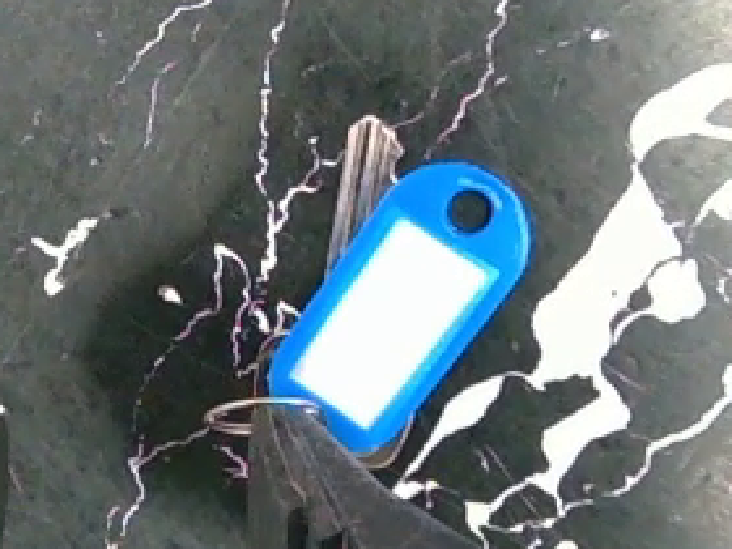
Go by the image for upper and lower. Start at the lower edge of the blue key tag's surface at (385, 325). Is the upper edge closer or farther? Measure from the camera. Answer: closer
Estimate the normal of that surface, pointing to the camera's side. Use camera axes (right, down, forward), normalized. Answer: (-0.16, 0.19, -0.97)
